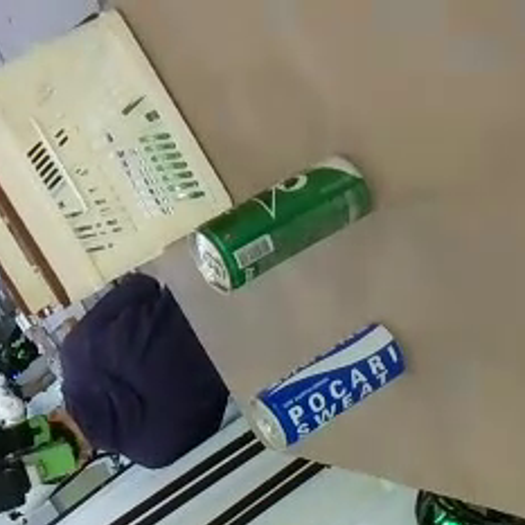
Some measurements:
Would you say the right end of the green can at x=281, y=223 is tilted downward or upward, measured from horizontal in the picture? Up
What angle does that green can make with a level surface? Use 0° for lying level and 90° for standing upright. 86°
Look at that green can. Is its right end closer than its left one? No
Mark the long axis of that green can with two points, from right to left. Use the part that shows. x=363, y=178 and x=199, y=270
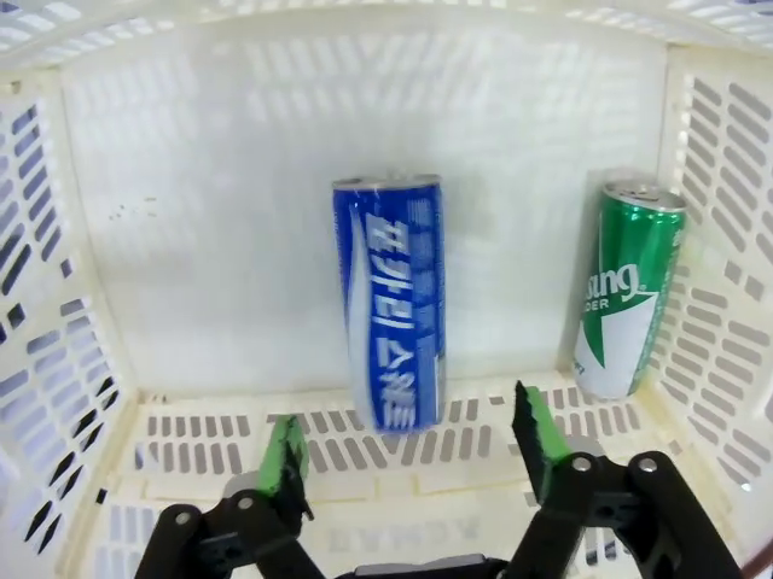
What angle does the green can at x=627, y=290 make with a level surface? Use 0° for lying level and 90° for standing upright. 3°
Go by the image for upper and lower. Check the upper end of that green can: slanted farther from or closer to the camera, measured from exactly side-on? Closer
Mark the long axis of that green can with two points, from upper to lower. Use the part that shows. x=643, y=181 and x=602, y=397
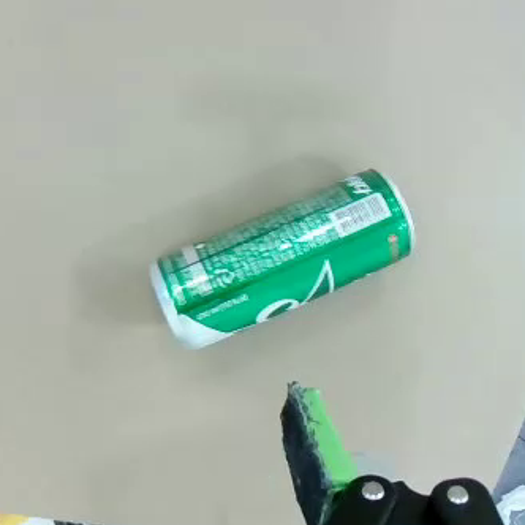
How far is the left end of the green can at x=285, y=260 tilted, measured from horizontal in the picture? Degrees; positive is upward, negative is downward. -25
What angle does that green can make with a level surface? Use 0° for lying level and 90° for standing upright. 3°
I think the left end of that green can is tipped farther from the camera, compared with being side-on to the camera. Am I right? No
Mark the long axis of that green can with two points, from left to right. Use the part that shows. x=164, y=315 and x=405, y=203
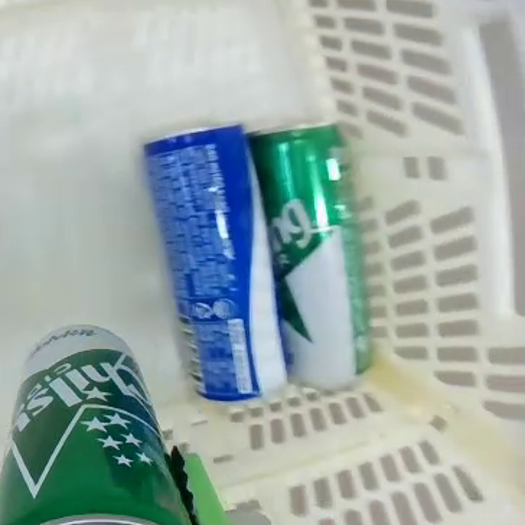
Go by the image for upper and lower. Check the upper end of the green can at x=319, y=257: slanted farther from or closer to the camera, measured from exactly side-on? Closer
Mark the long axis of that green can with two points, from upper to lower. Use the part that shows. x=294, y=127 and x=334, y=389
